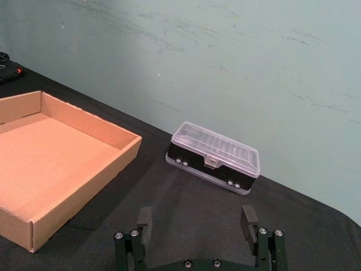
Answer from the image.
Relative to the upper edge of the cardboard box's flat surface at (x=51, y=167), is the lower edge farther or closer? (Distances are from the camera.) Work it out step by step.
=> Normal (right, down, forward): (0.32, -0.84, -0.44)
Result: closer
